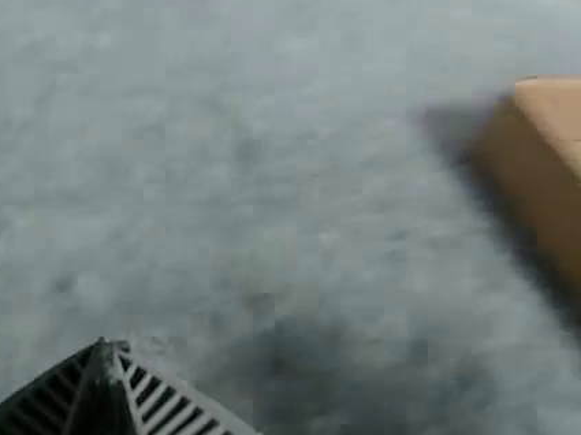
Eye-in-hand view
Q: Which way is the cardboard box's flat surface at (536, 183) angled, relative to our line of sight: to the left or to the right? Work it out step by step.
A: Normal (right, down, forward): [-0.90, 0.10, -0.42]
Result: Left
